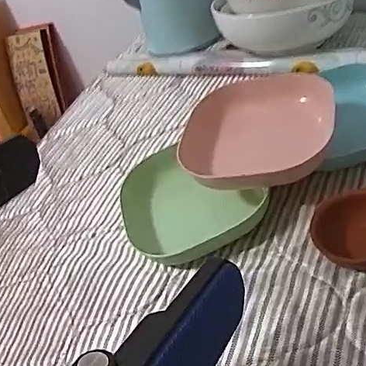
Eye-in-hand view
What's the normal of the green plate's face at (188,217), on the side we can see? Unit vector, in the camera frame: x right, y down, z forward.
x=-0.39, y=-0.67, z=-0.63
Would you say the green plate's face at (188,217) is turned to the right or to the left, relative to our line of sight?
left
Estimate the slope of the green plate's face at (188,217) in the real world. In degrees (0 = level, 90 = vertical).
3 degrees
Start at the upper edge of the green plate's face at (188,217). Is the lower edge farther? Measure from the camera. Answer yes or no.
no
